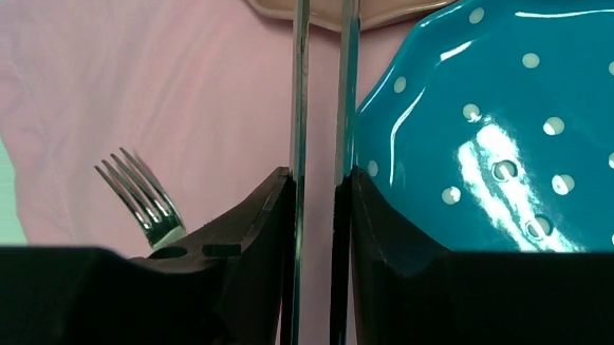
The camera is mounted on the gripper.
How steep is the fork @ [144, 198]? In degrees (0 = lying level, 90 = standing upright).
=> 1 deg
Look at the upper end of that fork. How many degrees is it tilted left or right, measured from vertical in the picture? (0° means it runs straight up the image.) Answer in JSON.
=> {"direction": "left", "degrees": 38}
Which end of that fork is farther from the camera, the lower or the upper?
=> Upper
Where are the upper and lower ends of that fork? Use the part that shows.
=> [110, 154] and [177, 240]
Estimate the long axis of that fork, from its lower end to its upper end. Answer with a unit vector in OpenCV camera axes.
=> (-0.67, -0.70, 0.26)
